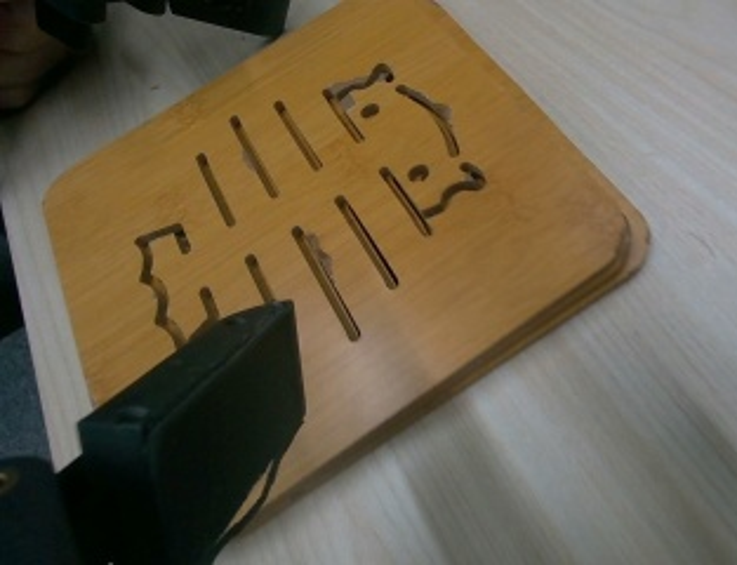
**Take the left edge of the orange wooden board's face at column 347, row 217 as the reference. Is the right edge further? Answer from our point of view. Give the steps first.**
Normal (right, down, forward): [-0.38, -0.41, -0.83]
Result: nope

